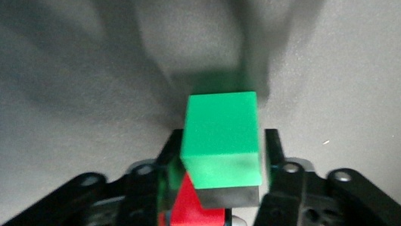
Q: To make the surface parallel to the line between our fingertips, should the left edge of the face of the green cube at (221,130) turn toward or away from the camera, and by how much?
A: Turn it toward the camera by 2°
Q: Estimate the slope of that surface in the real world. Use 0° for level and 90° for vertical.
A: 85°
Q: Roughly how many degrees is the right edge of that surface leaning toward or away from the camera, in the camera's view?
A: Toward the camera by 7°
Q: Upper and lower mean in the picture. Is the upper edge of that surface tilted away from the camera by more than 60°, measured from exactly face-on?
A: No
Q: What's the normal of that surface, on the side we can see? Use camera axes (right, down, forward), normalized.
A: (-0.15, -0.64, -0.76)
